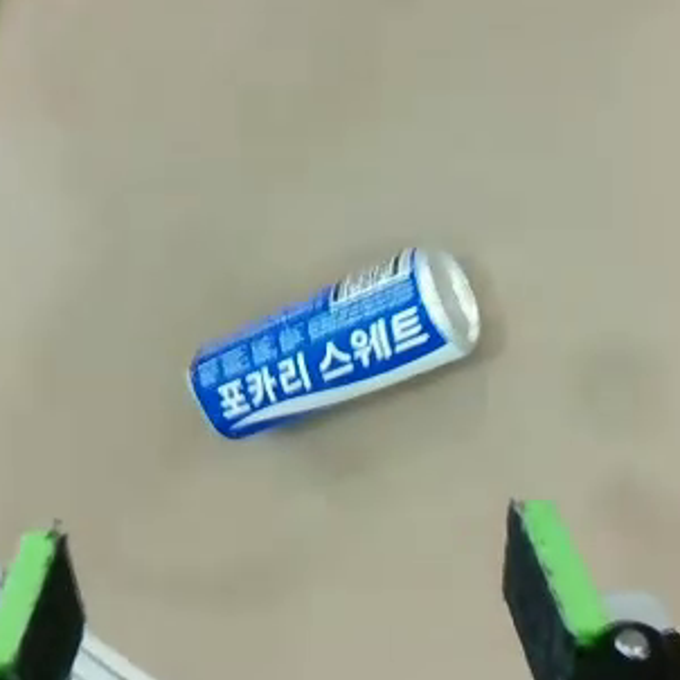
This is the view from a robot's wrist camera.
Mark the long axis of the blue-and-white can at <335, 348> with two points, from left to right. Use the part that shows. <198, 407> and <470, 287>
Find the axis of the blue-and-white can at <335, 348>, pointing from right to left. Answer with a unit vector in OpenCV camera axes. x=-0.80, y=0.36, z=0.47
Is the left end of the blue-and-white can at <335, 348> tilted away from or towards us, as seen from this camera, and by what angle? away by 30 degrees
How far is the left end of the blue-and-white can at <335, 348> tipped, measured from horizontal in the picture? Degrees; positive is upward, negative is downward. -24
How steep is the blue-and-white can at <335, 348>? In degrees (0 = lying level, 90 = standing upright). 2 degrees
